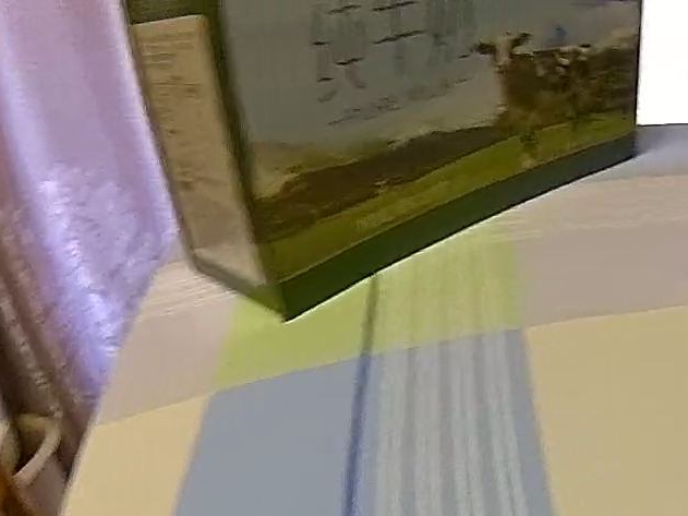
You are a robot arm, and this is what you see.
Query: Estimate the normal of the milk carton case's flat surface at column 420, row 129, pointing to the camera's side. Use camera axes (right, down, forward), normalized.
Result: [0.58, 0.24, -0.78]
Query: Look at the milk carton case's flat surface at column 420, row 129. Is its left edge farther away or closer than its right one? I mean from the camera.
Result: Closer
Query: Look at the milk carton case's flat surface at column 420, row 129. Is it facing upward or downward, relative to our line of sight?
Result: Downward
